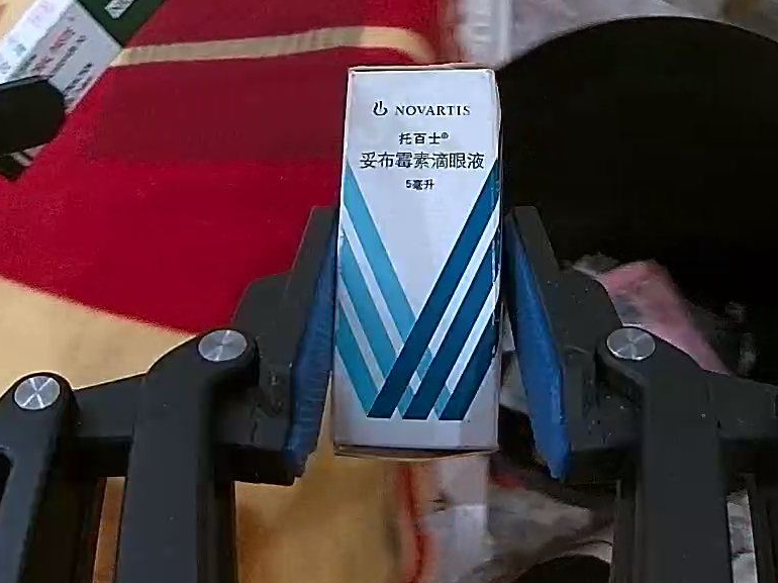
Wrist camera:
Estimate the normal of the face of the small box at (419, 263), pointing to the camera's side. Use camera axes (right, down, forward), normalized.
(-0.12, -0.11, -0.99)

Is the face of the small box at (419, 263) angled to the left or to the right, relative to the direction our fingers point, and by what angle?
7 degrees to the left

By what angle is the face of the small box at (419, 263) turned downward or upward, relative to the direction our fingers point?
41 degrees upward

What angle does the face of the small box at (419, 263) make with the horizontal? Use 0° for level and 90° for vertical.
16 degrees

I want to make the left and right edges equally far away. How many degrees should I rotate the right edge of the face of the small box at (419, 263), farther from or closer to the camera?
Turn it 4 degrees farther from the camera

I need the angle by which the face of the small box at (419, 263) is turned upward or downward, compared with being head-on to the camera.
9 degrees upward

